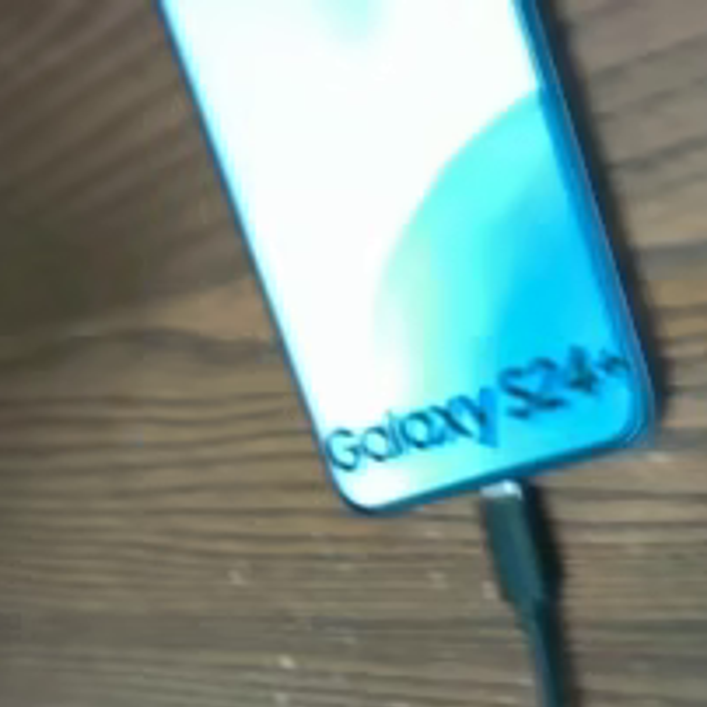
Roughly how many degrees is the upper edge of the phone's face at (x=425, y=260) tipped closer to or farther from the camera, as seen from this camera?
closer by 7°
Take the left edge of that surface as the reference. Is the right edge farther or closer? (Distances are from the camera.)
closer
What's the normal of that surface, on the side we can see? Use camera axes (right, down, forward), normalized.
(-0.67, 0.16, -0.73)
